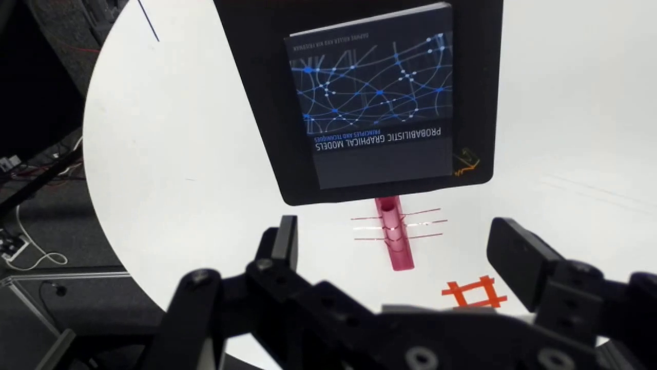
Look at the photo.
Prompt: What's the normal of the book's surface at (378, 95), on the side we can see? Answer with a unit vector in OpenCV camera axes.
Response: (-0.09, 0.55, -0.83)

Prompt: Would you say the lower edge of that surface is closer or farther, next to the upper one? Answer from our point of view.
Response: farther

